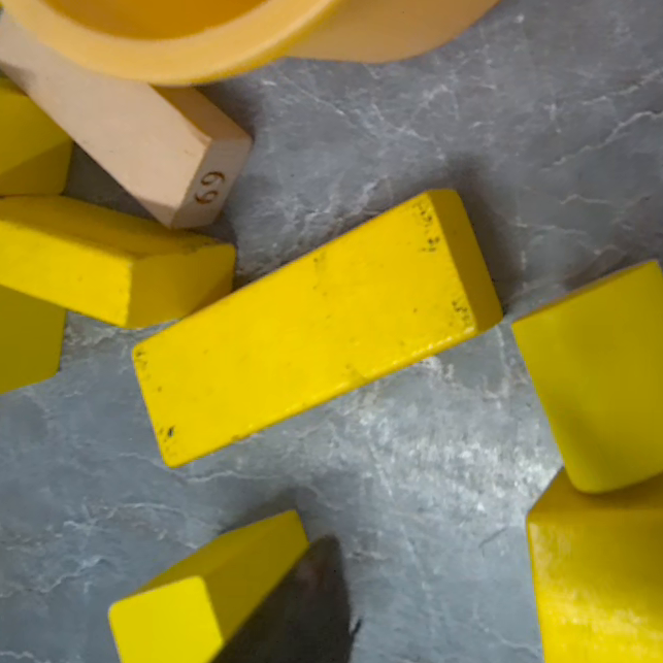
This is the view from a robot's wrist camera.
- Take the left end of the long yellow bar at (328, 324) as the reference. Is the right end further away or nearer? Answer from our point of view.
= Nearer.
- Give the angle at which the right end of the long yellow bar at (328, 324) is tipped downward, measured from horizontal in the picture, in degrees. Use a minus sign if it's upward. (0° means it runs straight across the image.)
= -26
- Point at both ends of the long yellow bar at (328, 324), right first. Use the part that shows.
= (481, 247) and (145, 415)
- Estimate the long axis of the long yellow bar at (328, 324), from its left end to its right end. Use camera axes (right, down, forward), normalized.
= x=0.73, y=-0.33, z=-0.61
